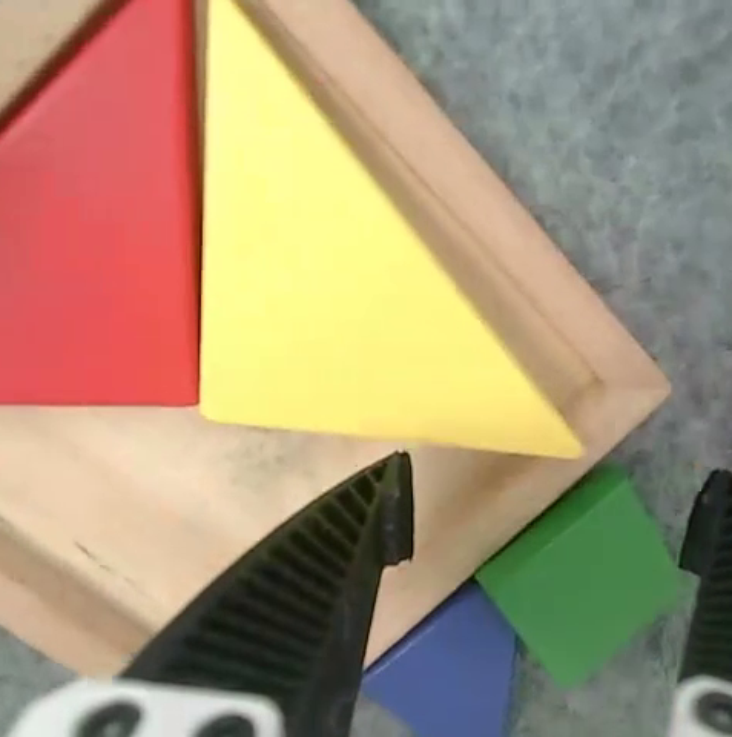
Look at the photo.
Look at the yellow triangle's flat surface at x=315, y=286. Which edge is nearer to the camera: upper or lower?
upper
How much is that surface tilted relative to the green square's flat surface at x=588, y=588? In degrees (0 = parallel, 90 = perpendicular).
5 degrees
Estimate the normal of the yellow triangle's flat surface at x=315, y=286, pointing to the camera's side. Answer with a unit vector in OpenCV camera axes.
(0.01, 0.30, -0.95)
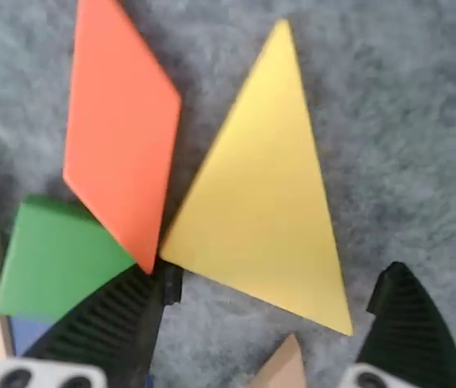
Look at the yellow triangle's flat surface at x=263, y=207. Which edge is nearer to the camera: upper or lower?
upper
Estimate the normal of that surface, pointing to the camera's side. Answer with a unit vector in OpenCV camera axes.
(0.02, 0.41, -0.91)
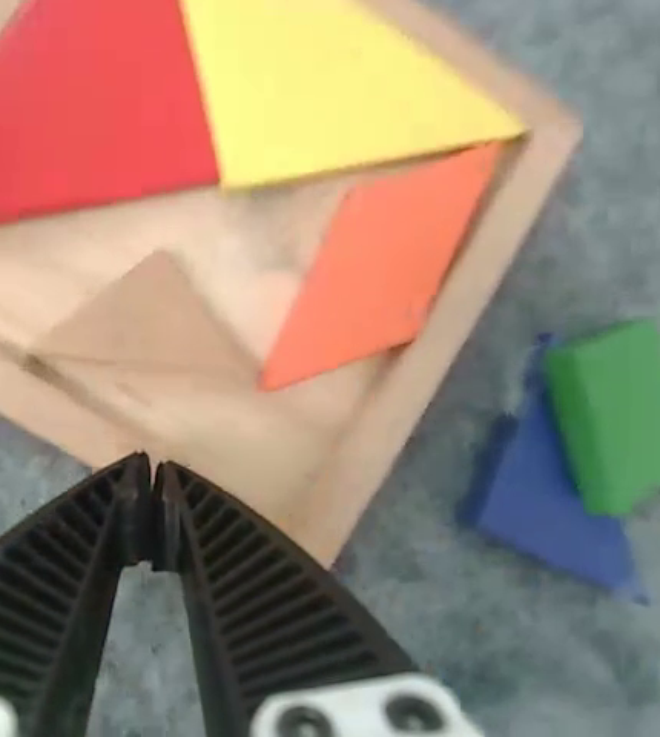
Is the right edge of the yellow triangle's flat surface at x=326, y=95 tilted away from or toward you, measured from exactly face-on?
away
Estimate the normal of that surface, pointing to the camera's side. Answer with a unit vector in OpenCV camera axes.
(0.35, 0.01, -0.94)
